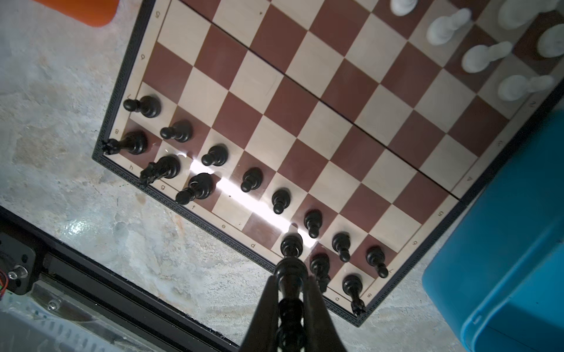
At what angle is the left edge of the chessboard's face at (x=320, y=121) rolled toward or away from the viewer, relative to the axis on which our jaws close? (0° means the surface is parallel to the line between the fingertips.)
Away by 5°.
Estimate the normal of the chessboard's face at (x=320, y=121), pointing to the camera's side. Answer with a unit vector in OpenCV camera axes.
x=-0.11, y=0.25, z=-0.96
